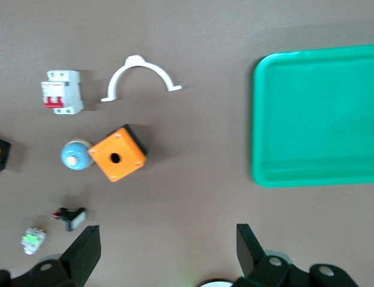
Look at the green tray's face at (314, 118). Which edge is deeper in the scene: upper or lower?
Lower.

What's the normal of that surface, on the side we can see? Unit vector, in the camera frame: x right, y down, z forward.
x=-0.03, y=0.34, z=-0.94

